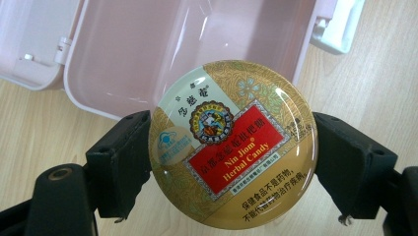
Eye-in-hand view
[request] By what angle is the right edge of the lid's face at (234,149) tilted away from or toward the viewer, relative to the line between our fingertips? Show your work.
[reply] Normal (right, down, forward): x=-0.10, y=0.09, z=-0.99
Line between the fingertips: x=1.00, y=0.00, z=0.00
Result: Toward by 6 degrees.
